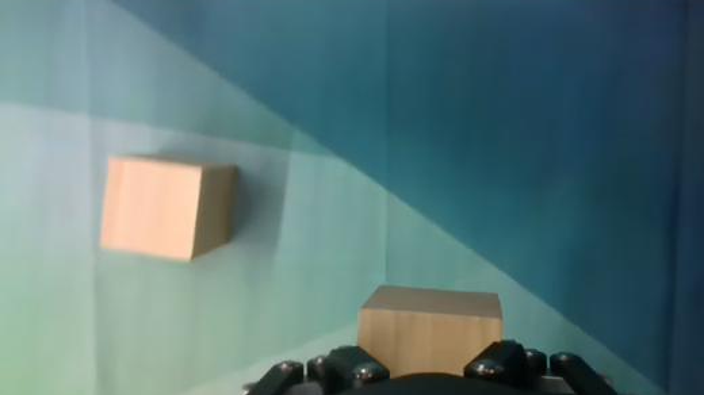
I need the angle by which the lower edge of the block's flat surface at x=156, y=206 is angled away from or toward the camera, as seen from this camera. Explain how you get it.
Normal (right, down, forward): x=-0.16, y=0.11, z=-0.98
Result: 7 degrees away from the camera

